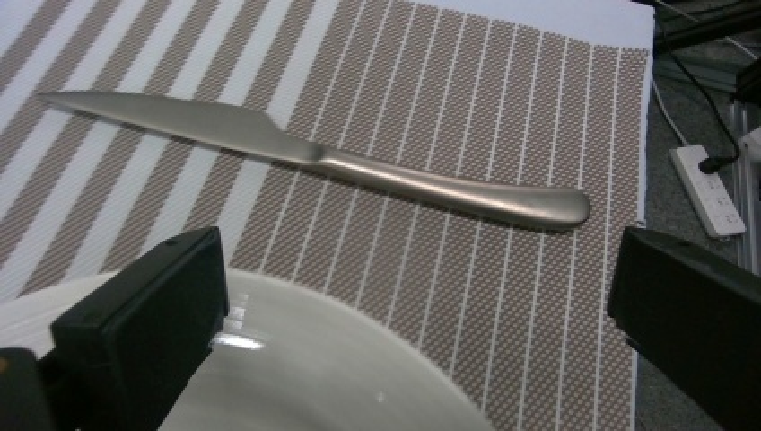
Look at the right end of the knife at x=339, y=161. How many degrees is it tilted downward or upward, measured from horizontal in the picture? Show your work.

Ends: right x=584, y=229; left x=44, y=79
Result: 16° down

